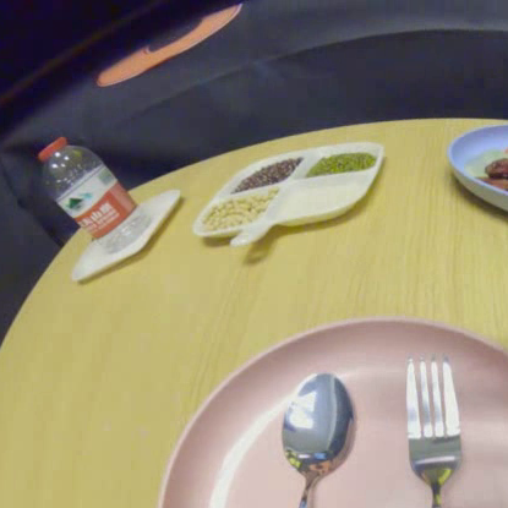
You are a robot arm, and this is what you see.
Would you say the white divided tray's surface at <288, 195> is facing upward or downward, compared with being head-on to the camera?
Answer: Up.
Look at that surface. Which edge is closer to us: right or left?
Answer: Right.
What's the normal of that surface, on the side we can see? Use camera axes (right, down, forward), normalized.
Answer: (-0.38, -0.71, -0.59)
